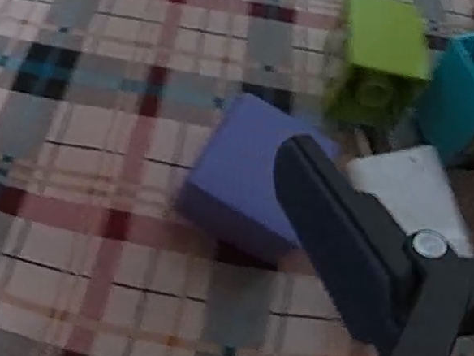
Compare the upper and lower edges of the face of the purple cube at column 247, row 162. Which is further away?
the upper edge
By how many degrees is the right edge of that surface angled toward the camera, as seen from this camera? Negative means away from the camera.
-20
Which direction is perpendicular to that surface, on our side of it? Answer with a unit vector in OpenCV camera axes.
[0.29, -0.42, -0.86]
